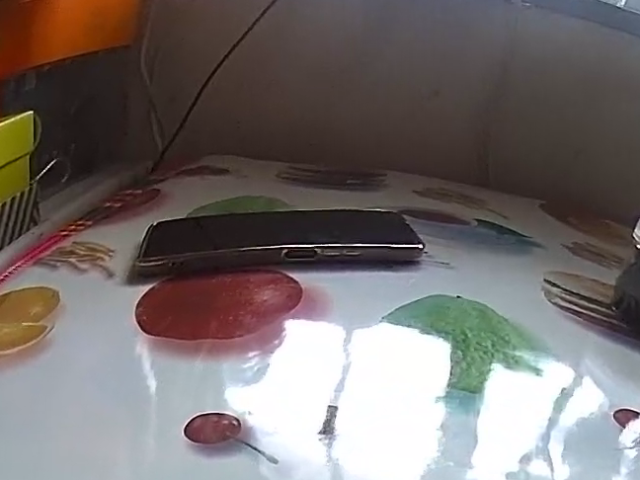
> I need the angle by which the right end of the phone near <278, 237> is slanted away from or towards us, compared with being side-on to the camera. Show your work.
Ends: right <425, 239>; left <132, 252>
Axis, left to right (right, down, forward): [0.99, 0.03, 0.11]
Result: 3° away.
